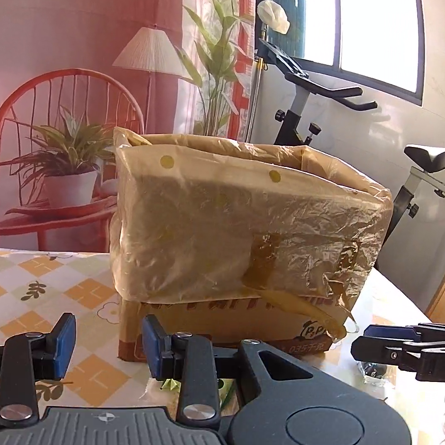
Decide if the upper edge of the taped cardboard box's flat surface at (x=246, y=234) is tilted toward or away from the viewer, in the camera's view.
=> Toward
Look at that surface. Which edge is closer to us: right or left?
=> Left
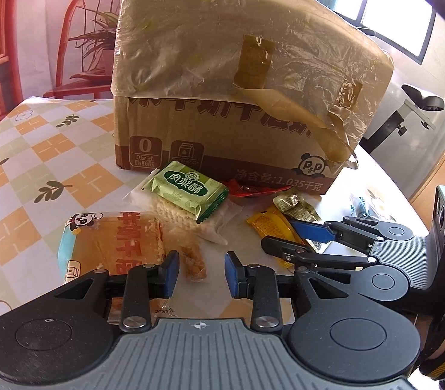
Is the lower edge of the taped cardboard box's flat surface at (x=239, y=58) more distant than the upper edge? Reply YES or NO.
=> YES
